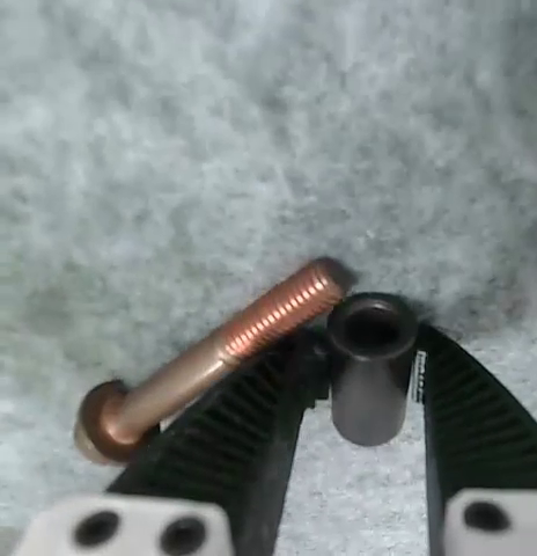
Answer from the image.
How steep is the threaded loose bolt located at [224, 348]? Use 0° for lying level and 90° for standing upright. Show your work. Ends: right [345, 264]; left [79, 449]
Axis, left to right (right, down, forward): [0.68, -0.51, -0.52]
Up: [-0.11, 0.71, -0.70]
Result: 4°
